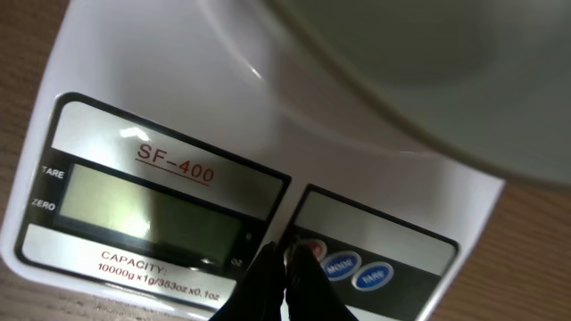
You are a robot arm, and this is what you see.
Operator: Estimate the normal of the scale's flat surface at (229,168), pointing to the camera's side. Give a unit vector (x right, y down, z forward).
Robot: (0.16, 0.25, -0.96)
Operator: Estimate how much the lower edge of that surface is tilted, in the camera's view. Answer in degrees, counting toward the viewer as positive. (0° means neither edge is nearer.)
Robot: -16
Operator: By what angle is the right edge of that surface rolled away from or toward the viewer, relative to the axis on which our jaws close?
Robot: 10° away
